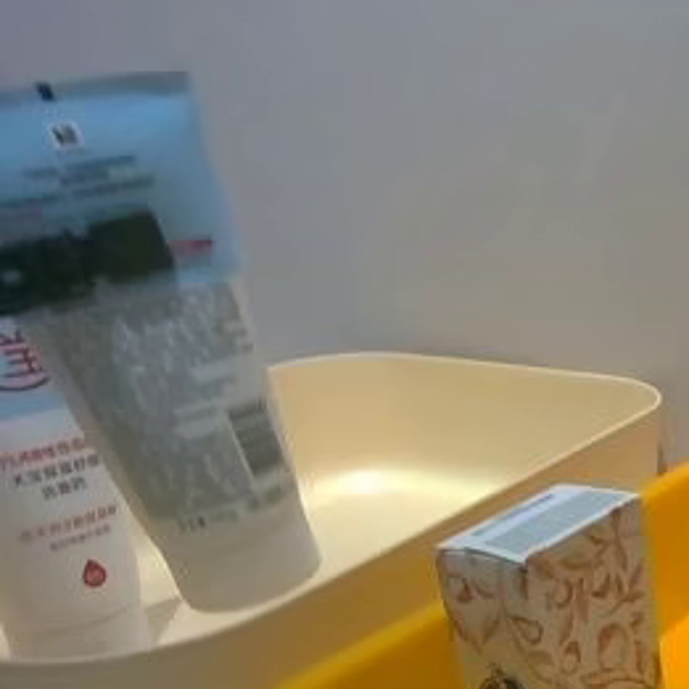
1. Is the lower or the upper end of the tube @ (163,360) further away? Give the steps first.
Ends: lower (249,605); upper (61,77)
Axis, upper to lower (right, down, forward): [0.20, 0.94, 0.26]
Result: The lower end.
